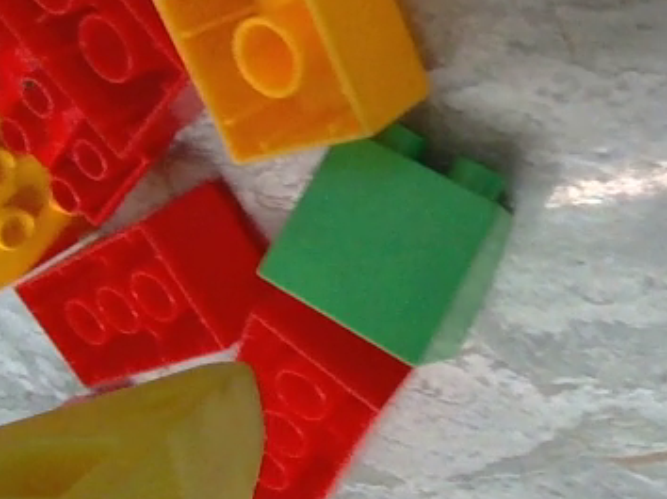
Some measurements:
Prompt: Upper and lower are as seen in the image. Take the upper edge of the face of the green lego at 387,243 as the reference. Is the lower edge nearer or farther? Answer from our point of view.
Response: Farther

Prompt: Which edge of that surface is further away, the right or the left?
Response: The left edge

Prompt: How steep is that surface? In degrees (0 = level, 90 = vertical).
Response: 28 degrees

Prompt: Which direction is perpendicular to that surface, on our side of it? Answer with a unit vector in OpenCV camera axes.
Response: x=-0.40, y=0.16, z=-0.90

